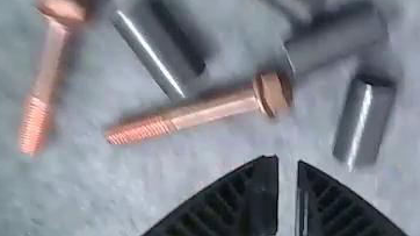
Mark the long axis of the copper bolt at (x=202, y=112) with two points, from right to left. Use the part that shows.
(x=291, y=87) and (x=106, y=139)
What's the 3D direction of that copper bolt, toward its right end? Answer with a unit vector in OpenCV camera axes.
x=0.87, y=-0.24, z=-0.43
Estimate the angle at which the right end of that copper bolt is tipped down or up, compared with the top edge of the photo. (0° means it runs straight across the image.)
Up by 16 deg.
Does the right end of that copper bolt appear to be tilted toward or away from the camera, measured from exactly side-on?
Toward.
